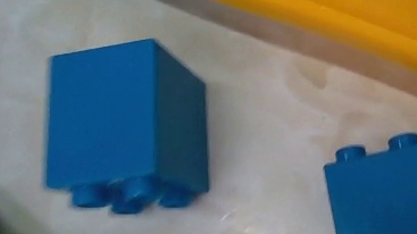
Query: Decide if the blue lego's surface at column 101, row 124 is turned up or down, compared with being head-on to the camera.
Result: up
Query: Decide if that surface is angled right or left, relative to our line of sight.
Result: left
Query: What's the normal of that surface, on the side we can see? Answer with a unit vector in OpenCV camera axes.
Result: x=-0.42, y=-0.31, z=-0.85
